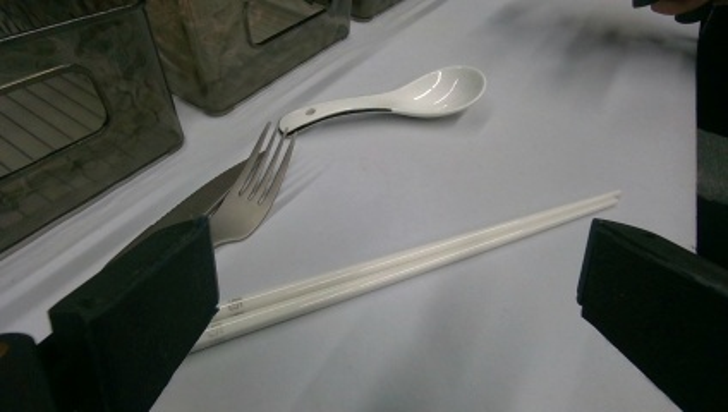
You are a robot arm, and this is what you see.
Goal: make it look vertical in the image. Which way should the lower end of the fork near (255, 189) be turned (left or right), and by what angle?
Turn it right by 33°.
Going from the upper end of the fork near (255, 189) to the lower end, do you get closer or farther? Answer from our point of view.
Closer.
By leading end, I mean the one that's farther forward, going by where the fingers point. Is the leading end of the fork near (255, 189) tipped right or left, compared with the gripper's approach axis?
Right.
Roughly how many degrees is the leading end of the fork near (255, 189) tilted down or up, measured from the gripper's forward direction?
Up by 31°.
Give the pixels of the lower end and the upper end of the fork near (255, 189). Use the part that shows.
(217, 247) and (291, 132)
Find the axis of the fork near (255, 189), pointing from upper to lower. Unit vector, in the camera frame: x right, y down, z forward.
x=-0.27, y=0.72, z=-0.64
